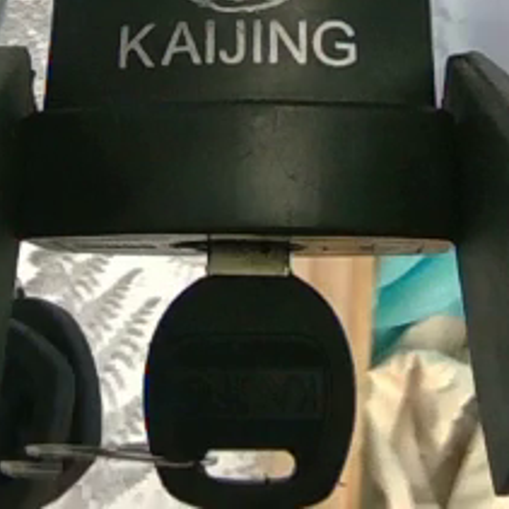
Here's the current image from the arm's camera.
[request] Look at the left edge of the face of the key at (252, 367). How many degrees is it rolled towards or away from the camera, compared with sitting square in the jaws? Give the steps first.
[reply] Normal (right, down, forward): (-0.07, -0.17, -0.98)
Line between the fingertips: (1.00, 0.00, 0.00)
Result: away by 4 degrees
